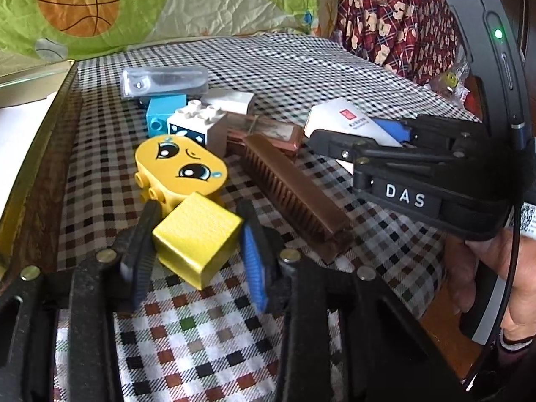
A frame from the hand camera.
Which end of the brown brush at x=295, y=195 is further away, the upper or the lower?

The upper end.

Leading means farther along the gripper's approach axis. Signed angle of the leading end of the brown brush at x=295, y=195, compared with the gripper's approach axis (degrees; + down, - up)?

-17

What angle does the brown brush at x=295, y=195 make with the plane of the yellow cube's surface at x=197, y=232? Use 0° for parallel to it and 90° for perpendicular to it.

8 deg.

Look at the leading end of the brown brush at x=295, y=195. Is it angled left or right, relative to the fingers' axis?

Left.

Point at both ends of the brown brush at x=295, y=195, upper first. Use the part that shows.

x=242, y=141 and x=345, y=249

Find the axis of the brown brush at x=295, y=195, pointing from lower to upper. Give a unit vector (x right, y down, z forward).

[-0.56, -0.65, 0.51]

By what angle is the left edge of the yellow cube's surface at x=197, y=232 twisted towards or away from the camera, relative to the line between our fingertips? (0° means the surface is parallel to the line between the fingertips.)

Away from the camera by 2 deg.

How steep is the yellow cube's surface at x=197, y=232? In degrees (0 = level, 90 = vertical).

9 deg.

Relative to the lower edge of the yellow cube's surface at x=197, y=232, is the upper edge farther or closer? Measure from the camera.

Farther.

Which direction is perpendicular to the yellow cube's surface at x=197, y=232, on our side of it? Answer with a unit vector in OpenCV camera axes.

[0.18, -0.57, -0.80]

